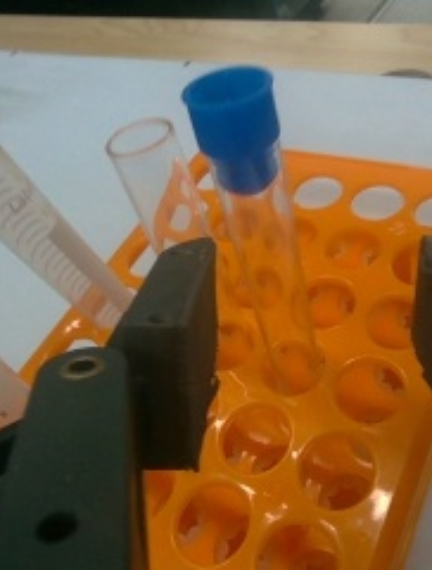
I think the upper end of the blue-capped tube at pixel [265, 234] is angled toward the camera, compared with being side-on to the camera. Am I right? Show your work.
Ends: upper [223, 69]; lower [304, 391]
Axis, lower to upper (right, down, forward): [-0.26, -0.68, -0.69]
Result: Yes

